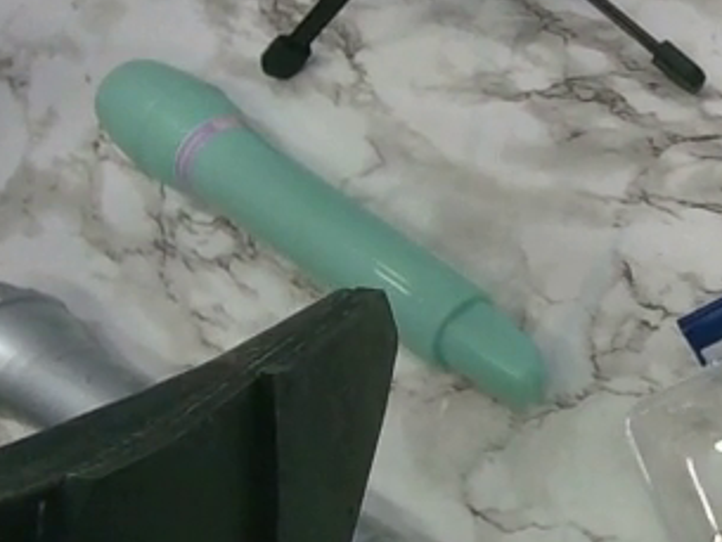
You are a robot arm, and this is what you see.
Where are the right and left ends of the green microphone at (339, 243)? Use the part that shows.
(547, 388) and (105, 78)
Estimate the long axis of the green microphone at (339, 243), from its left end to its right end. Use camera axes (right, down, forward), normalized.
[0.66, 0.49, -0.56]
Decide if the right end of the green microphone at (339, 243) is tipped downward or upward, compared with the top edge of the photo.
Downward.
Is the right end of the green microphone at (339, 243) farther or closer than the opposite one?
Closer.
